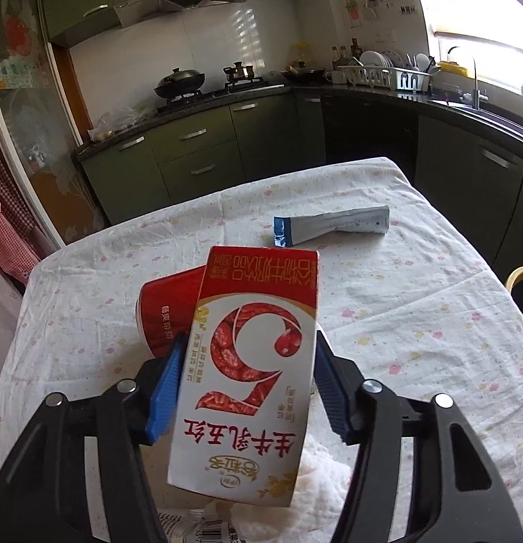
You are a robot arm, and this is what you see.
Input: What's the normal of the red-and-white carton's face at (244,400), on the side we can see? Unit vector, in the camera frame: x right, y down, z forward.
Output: (-0.06, -0.50, -0.86)
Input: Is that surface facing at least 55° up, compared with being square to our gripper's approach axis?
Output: no
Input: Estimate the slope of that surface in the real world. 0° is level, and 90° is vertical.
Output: 16°
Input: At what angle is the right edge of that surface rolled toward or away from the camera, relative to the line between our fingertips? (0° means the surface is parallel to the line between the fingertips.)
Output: 6° toward
